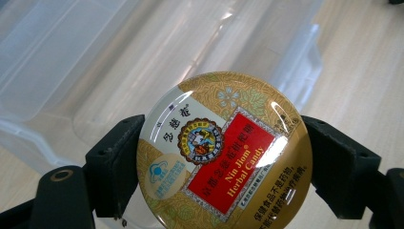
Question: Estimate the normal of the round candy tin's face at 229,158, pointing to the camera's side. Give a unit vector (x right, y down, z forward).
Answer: x=-0.03, y=-0.06, z=-1.00

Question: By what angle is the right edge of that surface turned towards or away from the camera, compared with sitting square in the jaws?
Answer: towards by 2°

